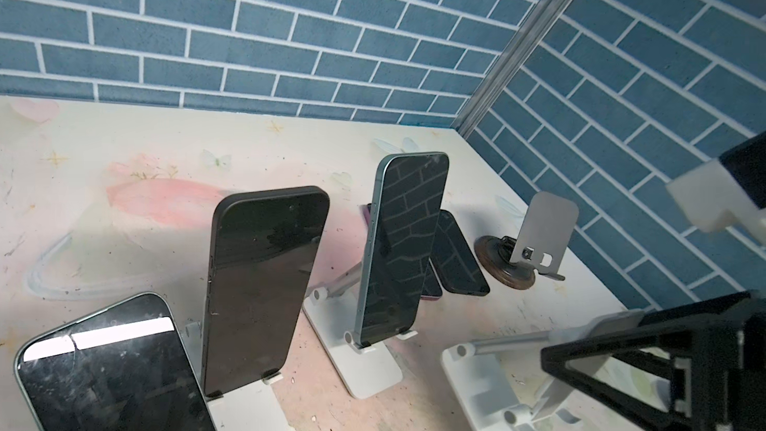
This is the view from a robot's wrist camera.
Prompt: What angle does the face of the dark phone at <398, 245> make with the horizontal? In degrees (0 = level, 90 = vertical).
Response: 60°

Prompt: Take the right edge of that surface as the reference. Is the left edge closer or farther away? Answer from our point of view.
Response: Closer

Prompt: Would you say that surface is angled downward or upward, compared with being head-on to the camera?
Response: Downward

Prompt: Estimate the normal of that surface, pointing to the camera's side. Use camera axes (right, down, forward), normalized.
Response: x=0.70, y=0.26, z=-0.66

